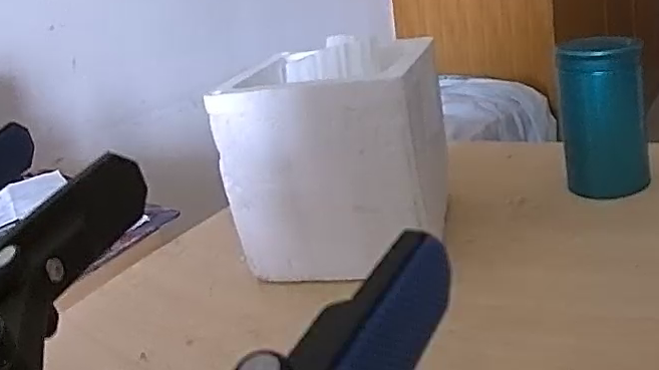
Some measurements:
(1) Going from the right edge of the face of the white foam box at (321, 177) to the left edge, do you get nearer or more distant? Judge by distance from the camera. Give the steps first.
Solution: Normal (right, down, forward): x=-0.28, y=0.38, z=-0.88
Result: More distant.
